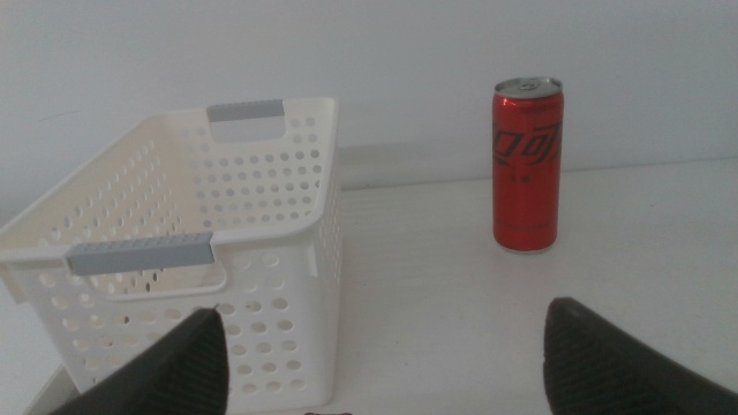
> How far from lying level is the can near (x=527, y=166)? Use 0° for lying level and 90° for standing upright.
82°.
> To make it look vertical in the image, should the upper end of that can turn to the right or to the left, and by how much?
Turn it to the left by 3°.
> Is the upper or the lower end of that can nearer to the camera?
The upper end.
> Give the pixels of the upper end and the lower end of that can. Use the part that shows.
(x=532, y=78) and (x=523, y=251)
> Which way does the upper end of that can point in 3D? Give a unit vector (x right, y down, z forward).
x=-0.12, y=-0.83, z=-0.54
